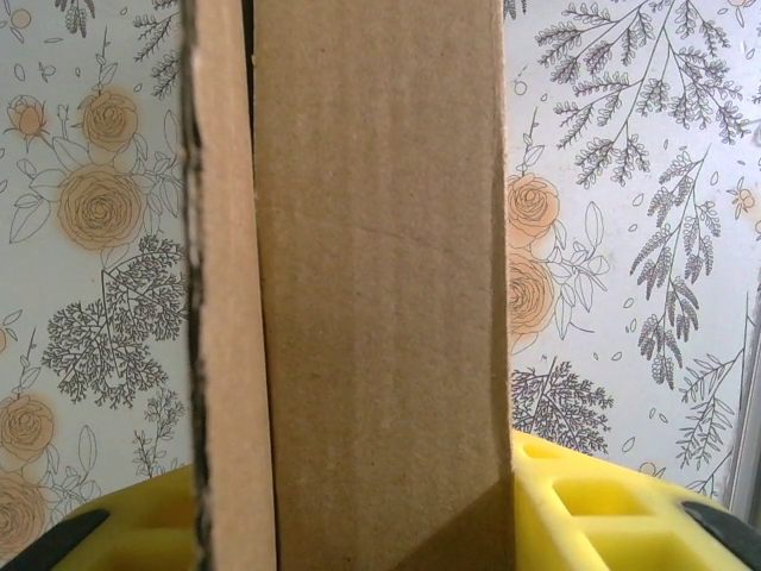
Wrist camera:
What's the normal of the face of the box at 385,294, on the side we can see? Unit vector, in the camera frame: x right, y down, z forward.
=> x=0.05, y=0.02, z=-1.00
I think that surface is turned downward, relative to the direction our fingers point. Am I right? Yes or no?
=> No.
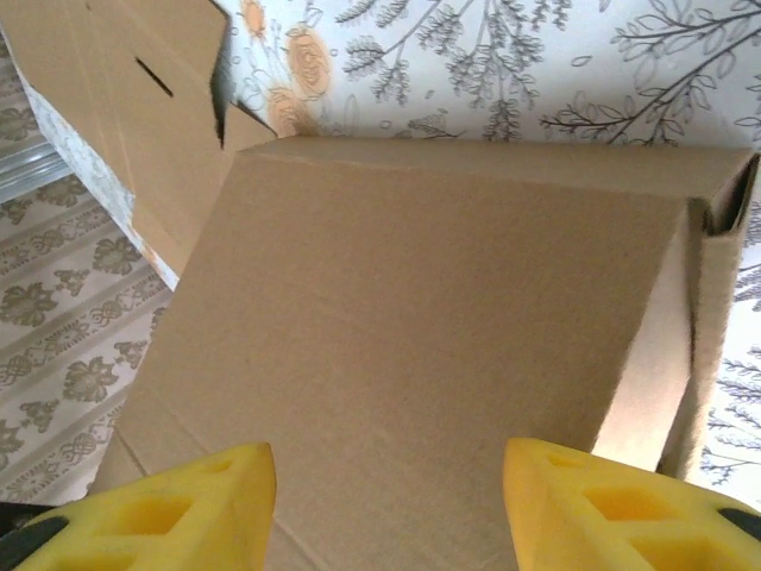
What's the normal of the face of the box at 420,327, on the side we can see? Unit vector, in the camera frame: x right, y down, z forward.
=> x=-0.60, y=-0.30, z=-0.74
